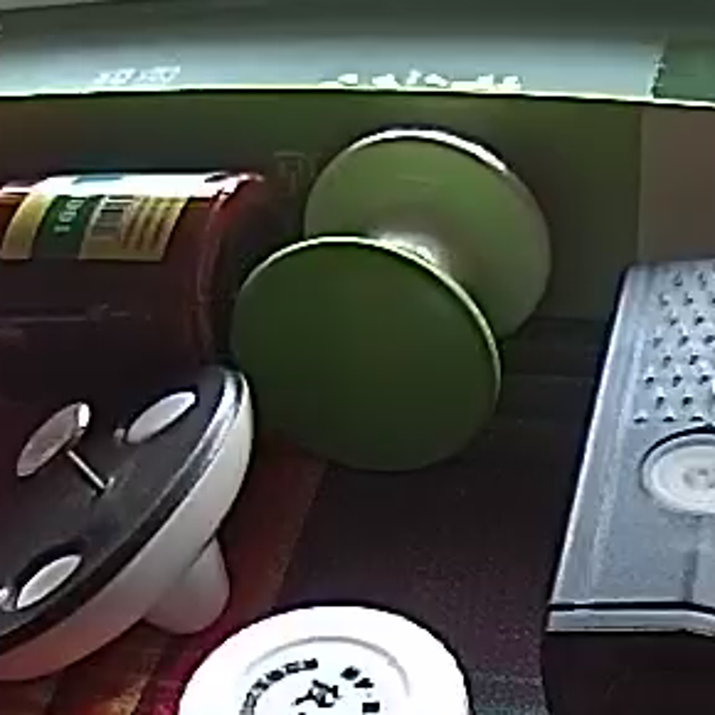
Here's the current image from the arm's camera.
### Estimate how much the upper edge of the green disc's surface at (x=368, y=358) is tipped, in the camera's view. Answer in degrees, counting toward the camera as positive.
33

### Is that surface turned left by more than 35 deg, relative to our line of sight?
No.

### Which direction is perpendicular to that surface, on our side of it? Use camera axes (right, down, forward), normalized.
x=-0.31, y=0.52, z=-0.80

